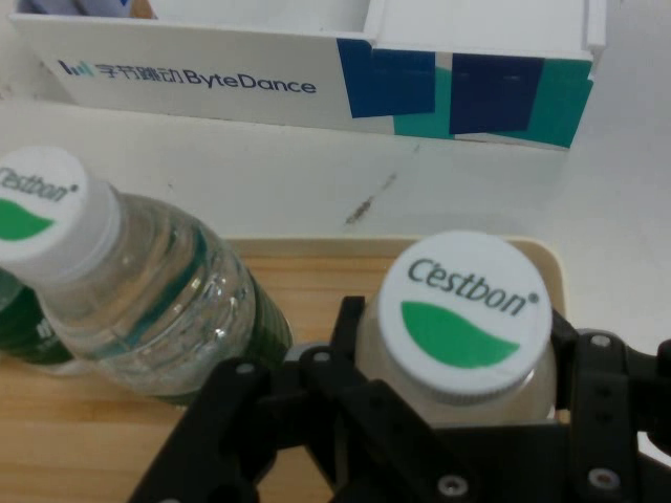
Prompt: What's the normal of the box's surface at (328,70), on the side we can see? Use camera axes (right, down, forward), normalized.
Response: (-0.18, 0.92, -0.36)

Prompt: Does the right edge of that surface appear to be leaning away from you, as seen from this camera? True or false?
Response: false

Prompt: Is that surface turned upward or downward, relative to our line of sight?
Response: down

